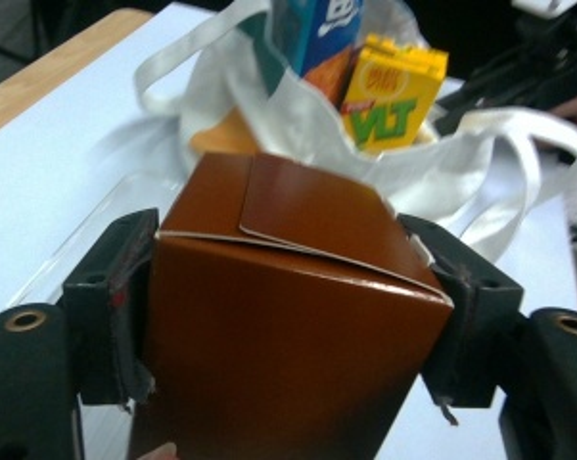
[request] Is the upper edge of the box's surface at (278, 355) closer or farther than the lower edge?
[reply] Closer
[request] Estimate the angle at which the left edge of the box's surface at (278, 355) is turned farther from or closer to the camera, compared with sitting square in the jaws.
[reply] Farther from the camera by 4°
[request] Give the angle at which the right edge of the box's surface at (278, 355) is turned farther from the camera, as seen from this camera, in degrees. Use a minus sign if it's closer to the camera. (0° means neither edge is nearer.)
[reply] 1
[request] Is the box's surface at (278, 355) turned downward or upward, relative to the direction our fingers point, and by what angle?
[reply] Downward by 4°
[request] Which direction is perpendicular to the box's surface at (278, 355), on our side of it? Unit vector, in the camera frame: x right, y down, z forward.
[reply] (0.04, 0.37, -0.93)
